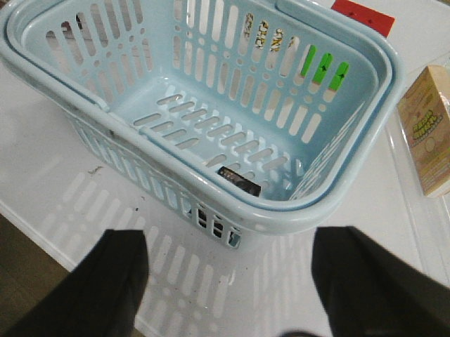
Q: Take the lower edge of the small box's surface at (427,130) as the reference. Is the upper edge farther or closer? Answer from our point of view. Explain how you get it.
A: Normal (right, down, forward): x=-0.99, y=-0.08, z=-0.09
Result: Farther
